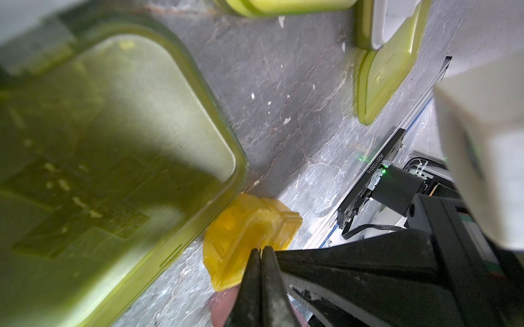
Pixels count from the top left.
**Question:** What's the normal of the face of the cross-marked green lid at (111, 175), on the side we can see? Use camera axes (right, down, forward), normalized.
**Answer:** [0.66, 0.47, -0.59]

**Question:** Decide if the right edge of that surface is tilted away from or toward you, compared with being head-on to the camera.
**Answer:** away

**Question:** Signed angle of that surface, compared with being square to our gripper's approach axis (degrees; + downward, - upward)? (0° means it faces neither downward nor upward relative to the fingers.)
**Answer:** 9

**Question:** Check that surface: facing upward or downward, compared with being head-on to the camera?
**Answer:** down

